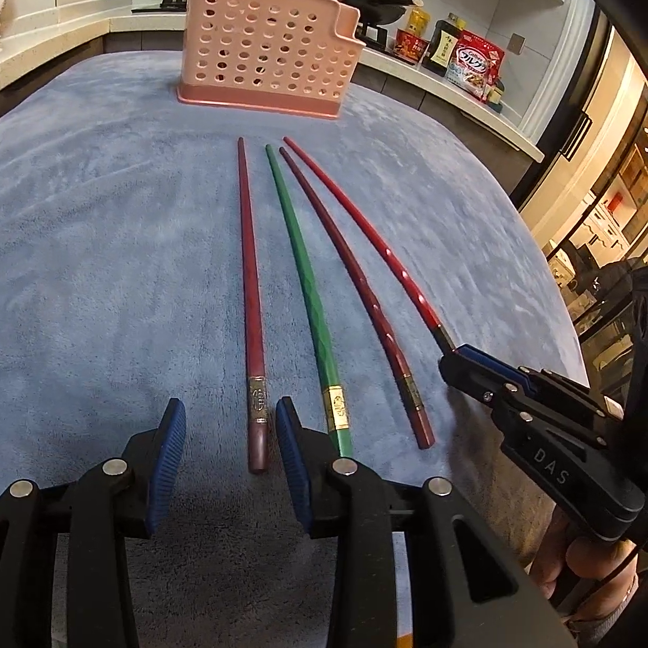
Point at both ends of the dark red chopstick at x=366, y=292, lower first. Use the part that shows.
x=428, y=448 and x=280, y=147
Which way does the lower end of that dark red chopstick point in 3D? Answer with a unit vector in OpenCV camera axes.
(0.35, 0.86, -0.37)
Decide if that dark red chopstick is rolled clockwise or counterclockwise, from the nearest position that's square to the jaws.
Counterclockwise
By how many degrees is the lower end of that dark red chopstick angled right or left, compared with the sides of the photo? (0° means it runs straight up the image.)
26 deg right
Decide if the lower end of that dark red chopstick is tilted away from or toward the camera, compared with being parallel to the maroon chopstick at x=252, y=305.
Away
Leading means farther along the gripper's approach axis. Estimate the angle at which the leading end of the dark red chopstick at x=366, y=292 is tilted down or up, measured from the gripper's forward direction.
46 deg up
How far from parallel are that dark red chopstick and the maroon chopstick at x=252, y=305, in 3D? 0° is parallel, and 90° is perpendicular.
13 deg
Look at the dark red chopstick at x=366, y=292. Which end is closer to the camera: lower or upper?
Lower
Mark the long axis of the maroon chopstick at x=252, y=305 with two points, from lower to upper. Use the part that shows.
x=259, y=473 and x=240, y=137
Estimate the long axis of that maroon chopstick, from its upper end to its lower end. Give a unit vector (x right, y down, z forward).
(0.15, 0.87, -0.47)
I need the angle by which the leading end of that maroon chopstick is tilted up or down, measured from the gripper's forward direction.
45 deg up
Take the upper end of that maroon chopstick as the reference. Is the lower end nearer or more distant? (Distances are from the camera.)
Nearer
